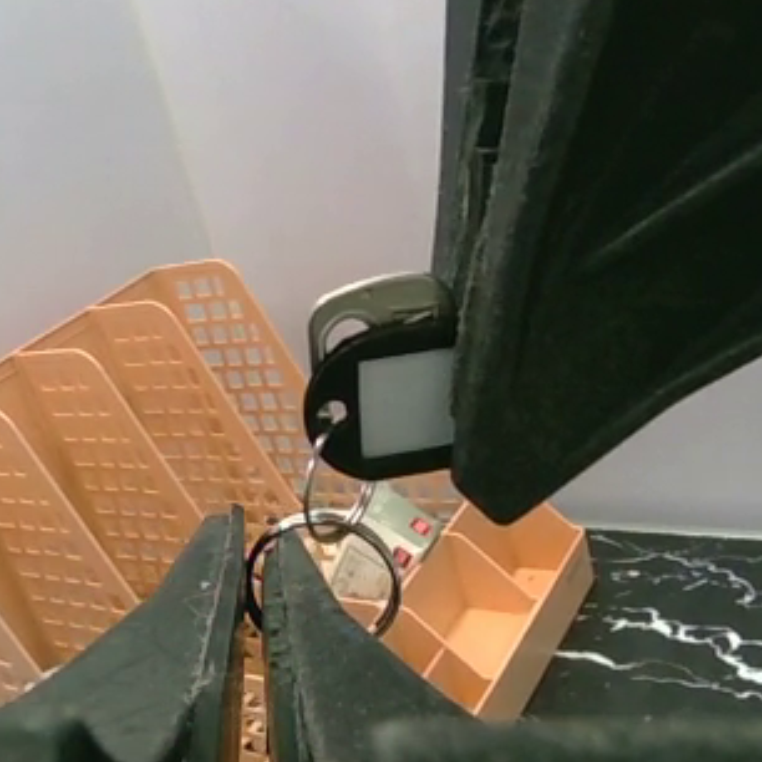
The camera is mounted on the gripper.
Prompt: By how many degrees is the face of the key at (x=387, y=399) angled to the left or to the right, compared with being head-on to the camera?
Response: To the right by 12 deg

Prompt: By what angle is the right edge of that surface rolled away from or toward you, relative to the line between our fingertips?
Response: Away from me by 5 deg

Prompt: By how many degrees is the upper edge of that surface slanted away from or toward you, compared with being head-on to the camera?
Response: Toward me by 26 deg

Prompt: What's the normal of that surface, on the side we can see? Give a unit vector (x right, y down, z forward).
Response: [0.18, 0.41, -0.90]

